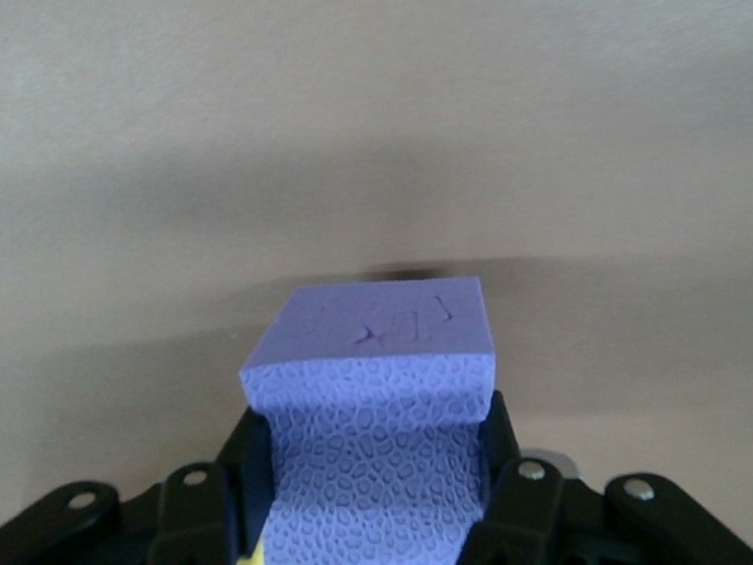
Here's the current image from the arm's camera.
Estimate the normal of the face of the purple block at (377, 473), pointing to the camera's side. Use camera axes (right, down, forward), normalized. x=-0.11, y=0.12, z=-0.99
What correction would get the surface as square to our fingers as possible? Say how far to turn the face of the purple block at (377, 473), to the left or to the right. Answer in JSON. {"turn": "right", "degrees": 3}
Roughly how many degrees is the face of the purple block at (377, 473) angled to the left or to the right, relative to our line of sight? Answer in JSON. {"direction": "left", "degrees": 7}
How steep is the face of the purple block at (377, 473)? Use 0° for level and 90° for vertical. 12 deg
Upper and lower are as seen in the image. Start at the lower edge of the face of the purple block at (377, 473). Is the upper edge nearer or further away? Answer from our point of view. nearer
